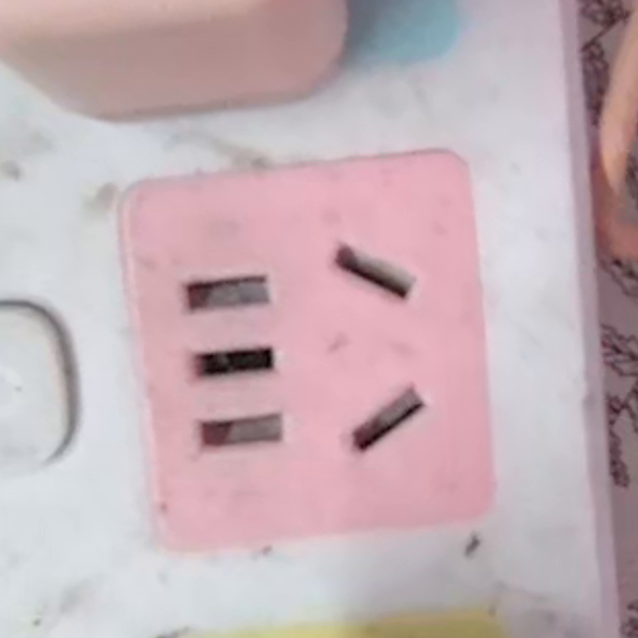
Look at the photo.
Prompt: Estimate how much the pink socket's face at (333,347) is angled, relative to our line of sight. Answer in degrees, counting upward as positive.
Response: -5

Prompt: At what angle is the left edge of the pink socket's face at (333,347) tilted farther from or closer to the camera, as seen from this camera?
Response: 0 degrees

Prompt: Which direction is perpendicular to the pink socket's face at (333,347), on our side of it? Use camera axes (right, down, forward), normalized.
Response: [-0.01, 0.08, -1.00]

